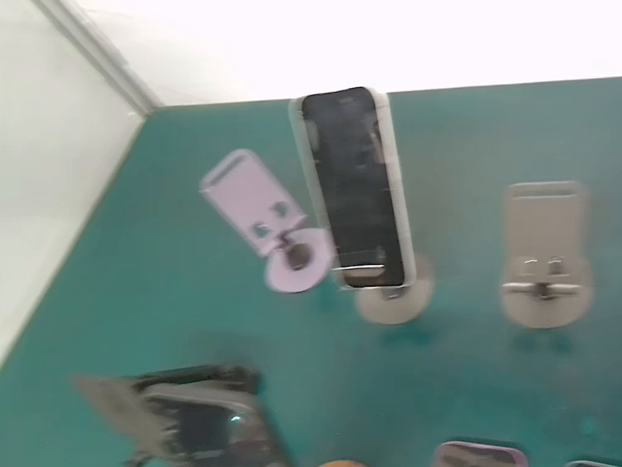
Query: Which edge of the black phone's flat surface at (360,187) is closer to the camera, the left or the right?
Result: The right edge
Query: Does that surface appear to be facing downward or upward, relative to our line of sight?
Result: Downward
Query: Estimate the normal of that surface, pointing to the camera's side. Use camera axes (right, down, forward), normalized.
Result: [-0.43, 0.33, -0.84]
